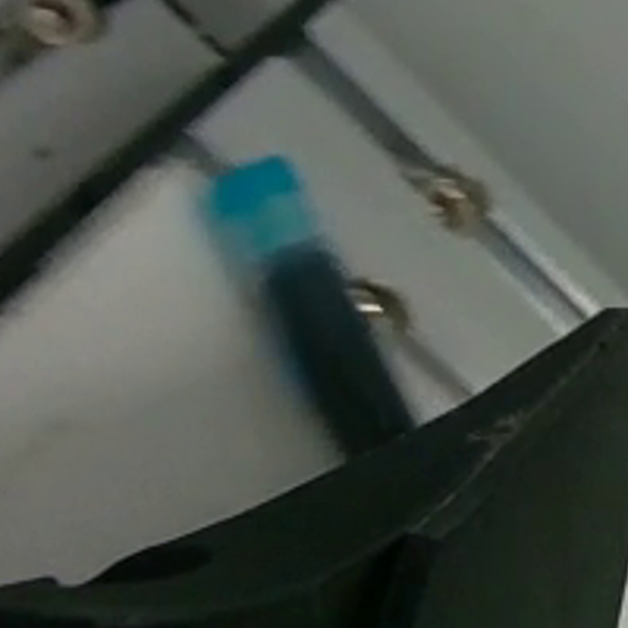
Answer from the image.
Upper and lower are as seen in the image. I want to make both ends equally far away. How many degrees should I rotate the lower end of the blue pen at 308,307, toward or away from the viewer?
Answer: Turn it away from the viewer by 5 deg
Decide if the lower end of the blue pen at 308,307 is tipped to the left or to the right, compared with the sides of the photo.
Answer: To the right
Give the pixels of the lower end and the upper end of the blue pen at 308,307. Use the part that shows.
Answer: 378,445 and 236,165
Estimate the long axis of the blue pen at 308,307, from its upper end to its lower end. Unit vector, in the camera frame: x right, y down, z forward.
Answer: [0.43, 0.90, -0.08]
